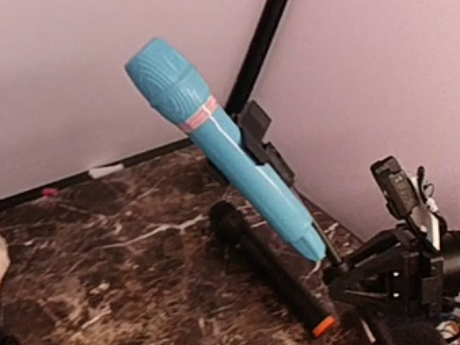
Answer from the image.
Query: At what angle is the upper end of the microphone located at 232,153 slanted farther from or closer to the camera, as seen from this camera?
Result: closer to the camera by 22 degrees
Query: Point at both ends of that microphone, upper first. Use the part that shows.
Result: 139,51 and 322,258
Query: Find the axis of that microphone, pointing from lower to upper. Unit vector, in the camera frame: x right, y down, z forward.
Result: (-0.63, -0.69, -0.36)
